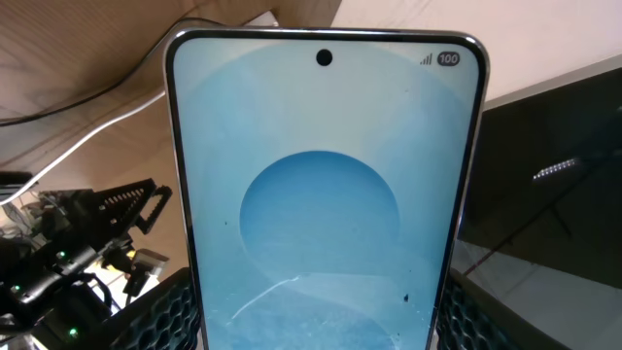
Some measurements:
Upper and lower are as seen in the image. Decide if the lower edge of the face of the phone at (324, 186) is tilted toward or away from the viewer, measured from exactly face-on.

away from the viewer

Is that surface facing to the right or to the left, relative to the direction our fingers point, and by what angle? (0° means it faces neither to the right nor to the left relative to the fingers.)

to the left by 2°

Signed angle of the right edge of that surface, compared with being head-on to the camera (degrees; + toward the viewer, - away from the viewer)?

0

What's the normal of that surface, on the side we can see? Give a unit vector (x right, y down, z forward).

x=-0.04, y=0.35, z=-0.94

